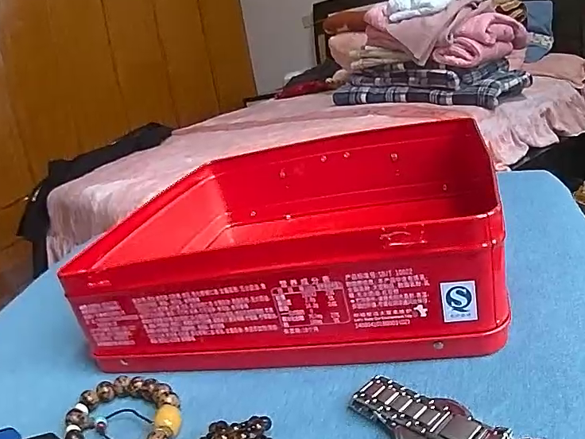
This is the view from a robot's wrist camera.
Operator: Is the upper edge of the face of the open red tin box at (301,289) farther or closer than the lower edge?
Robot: Closer.
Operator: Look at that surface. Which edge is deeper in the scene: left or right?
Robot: Left.
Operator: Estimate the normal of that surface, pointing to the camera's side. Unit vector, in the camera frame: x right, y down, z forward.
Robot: x=-0.28, y=0.36, z=-0.89
